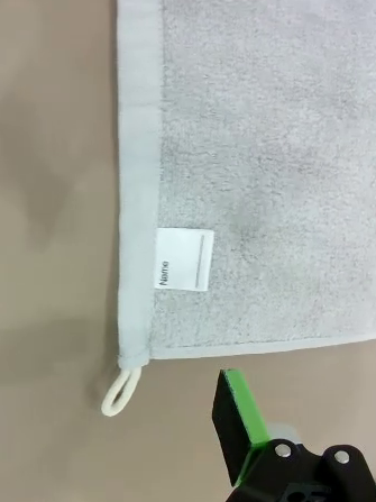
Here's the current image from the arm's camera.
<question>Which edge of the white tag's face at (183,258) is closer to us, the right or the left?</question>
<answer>left</answer>
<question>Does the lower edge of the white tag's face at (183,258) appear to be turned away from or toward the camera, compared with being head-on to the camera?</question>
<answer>away</answer>
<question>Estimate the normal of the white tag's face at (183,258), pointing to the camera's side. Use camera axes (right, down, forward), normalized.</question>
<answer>[0.27, 0.36, -0.90]</answer>
